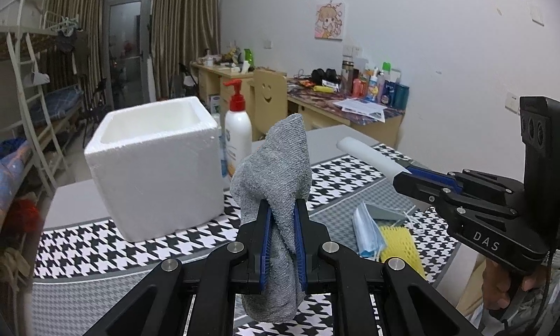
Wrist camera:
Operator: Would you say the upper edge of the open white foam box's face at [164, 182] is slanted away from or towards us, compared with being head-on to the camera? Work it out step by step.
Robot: Normal (right, down, forward): x=0.52, y=0.51, z=-0.69
Result: towards us
